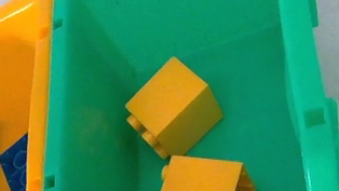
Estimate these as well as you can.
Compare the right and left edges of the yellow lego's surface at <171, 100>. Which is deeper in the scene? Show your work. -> Normal (right, down, forward): (-0.36, -0.52, -0.77)
Result: The left edge.
